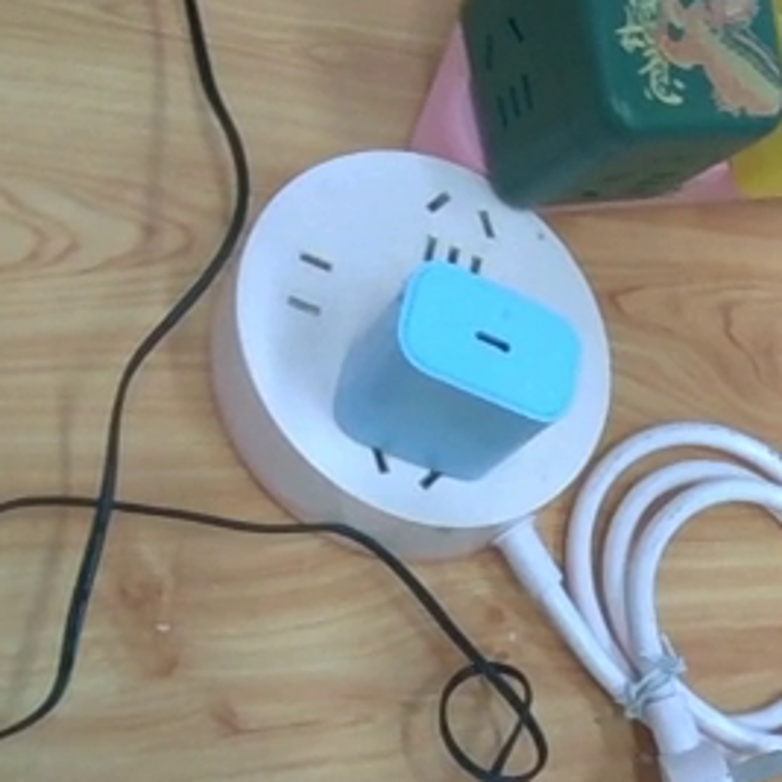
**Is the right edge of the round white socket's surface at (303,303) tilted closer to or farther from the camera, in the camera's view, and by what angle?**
18° farther

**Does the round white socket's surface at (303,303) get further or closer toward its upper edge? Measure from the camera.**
Further

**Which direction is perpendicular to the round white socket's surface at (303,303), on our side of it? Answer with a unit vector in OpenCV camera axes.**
(0.33, -0.39, -0.86)

